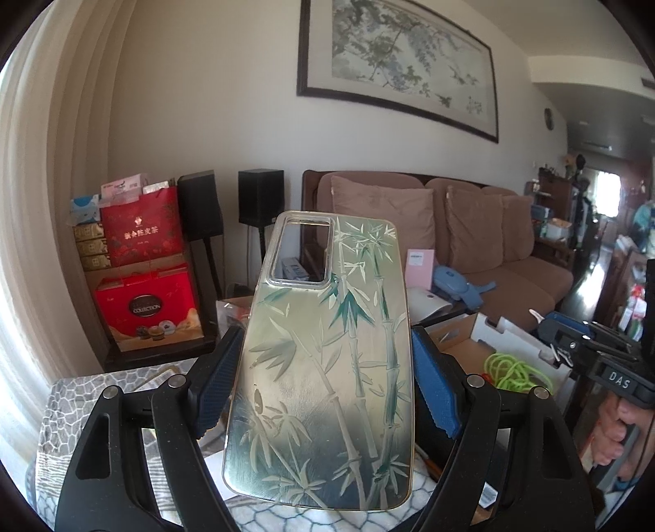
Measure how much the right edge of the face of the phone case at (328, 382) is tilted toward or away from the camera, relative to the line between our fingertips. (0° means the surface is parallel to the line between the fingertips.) 0°.
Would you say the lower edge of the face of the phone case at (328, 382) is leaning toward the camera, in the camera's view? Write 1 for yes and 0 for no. 1
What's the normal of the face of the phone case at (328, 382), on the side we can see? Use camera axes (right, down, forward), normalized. (0.03, -0.67, -0.74)
